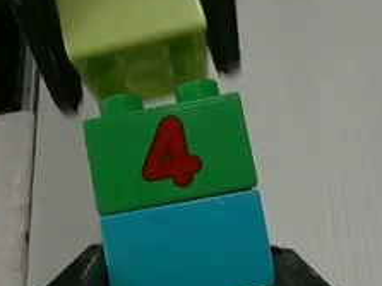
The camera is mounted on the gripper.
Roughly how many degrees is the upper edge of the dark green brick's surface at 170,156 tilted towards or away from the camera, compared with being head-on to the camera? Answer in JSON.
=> {"direction": "away", "degrees": 9}
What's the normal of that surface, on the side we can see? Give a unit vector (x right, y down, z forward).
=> x=0.01, y=-0.17, z=-0.99
